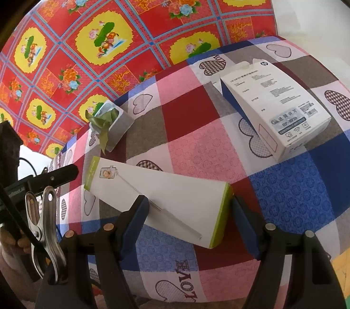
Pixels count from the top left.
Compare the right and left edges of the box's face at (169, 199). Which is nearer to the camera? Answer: Right
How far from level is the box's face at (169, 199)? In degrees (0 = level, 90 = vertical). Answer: 2 deg
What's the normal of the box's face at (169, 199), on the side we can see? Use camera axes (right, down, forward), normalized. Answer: x=-0.43, y=-0.37, z=-0.82
